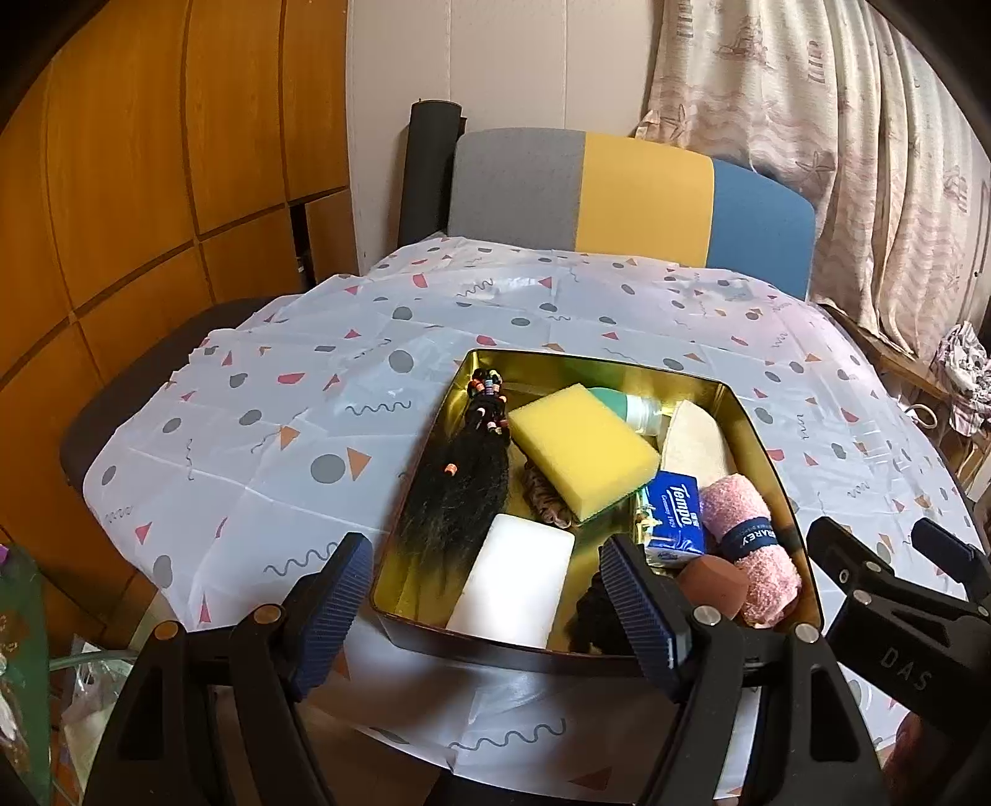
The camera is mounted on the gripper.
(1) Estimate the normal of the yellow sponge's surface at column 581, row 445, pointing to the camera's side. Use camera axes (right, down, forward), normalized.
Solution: (-0.09, -0.75, -0.65)
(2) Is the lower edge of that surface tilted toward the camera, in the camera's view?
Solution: Yes.
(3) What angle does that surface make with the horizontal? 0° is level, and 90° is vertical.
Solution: 8 degrees.
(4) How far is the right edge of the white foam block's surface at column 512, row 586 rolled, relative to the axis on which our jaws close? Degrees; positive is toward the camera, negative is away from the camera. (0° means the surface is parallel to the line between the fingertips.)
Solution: -3
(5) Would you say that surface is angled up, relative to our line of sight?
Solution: Yes.
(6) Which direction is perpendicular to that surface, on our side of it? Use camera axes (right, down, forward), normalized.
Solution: (0.08, -0.80, -0.60)
